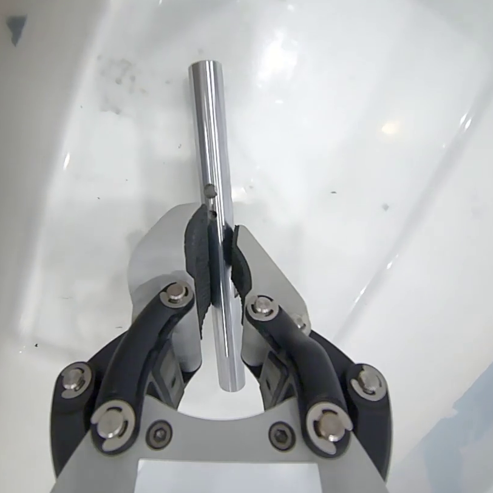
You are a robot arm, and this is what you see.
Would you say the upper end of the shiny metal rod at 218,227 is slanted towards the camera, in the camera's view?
Yes.
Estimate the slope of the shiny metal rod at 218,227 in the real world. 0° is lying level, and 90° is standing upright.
5°.
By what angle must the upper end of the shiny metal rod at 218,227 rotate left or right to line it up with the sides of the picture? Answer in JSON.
{"turn": "right", "degrees": 4}
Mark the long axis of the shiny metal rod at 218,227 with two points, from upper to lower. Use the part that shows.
205,60 and 231,391
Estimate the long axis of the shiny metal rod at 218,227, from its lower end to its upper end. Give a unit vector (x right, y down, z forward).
(-0.05, -0.96, -0.26)
